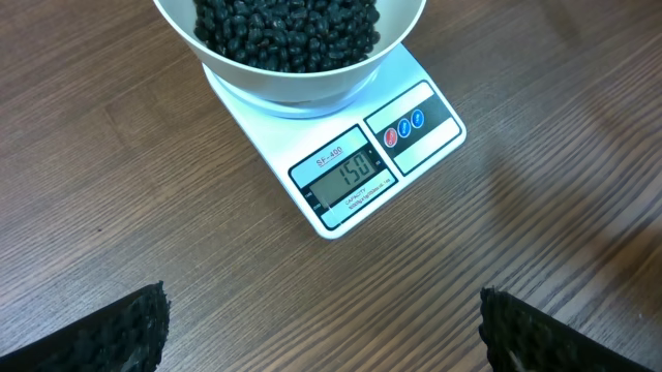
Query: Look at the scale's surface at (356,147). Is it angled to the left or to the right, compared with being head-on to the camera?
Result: to the right
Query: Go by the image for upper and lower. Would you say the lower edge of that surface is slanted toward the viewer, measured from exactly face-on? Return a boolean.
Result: true
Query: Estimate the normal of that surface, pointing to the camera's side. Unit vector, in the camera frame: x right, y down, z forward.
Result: x=0.18, y=-0.16, z=-0.97
